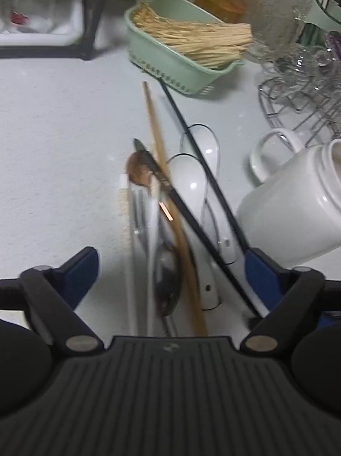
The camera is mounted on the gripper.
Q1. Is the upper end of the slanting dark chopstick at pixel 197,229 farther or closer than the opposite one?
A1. closer

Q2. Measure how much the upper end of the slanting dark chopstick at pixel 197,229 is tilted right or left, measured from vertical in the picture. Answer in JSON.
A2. {"direction": "left", "degrees": 35}

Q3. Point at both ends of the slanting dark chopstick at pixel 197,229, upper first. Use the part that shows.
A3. 134,138 and 259,318

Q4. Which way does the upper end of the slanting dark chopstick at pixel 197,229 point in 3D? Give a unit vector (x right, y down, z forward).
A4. (-0.57, -0.82, -0.08)

